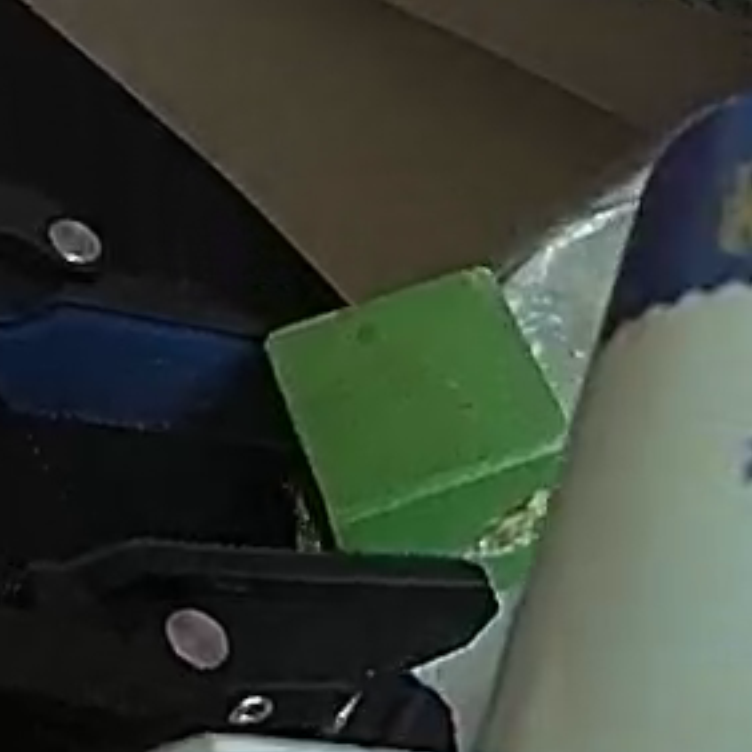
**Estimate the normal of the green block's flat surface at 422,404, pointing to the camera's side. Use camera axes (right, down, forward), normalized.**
(-0.16, -0.55, -0.82)

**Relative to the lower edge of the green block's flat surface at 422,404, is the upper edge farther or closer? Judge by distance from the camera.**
farther

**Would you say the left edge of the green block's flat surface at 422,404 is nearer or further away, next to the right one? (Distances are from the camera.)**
further away

